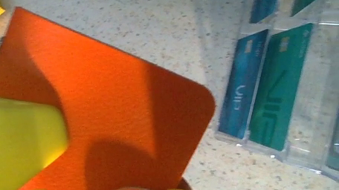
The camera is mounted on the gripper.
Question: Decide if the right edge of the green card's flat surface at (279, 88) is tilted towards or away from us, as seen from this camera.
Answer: towards

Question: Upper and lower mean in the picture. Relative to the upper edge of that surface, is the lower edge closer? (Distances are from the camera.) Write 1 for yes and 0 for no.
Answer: 1

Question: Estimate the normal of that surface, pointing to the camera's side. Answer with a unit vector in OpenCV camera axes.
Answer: x=-0.94, y=-0.23, z=-0.25

